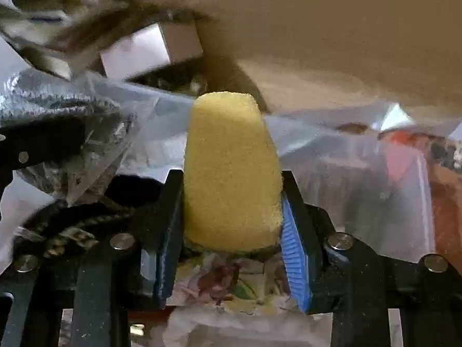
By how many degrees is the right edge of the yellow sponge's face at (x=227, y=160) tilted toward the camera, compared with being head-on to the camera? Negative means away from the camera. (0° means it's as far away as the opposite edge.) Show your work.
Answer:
Normal (right, down, forward): x=0.03, y=-0.52, z=-0.86
Result: -2
